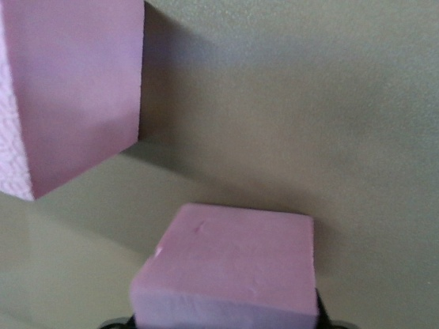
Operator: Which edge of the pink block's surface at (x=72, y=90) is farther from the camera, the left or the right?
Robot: Right.
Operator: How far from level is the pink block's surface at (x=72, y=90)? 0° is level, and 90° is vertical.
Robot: 90 deg.
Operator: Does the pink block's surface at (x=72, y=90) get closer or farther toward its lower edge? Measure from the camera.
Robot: Farther.
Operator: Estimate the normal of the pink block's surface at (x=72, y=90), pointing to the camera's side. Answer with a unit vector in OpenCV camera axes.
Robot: [0.94, 0.28, -0.21]
